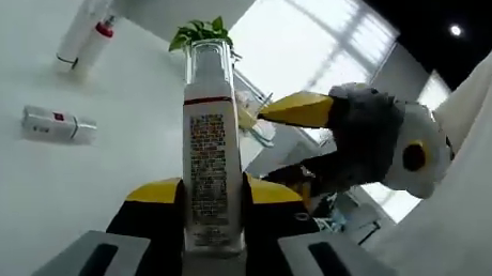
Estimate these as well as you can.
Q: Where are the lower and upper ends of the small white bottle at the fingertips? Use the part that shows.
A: x=209, y=255 and x=212, y=40
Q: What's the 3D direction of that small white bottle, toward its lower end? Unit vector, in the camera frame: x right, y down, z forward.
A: (0.05, 0.96, -0.28)
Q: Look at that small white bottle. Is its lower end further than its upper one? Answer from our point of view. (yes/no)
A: No.
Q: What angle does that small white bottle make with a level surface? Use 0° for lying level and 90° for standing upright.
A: 36 deg.
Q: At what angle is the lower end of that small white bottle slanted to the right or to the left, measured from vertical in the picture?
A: Left by 1 deg.
